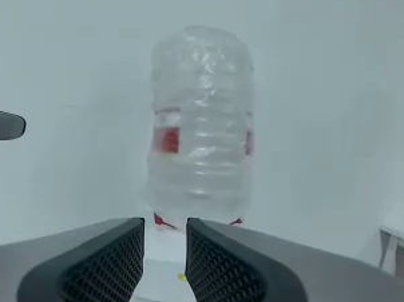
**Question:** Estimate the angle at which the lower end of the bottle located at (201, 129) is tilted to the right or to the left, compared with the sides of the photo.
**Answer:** 1° to the left

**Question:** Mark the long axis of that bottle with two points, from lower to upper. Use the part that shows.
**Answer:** (197, 231) and (200, 27)

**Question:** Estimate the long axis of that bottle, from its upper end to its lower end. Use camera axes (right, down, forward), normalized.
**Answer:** (-0.03, 1.00, 0.09)

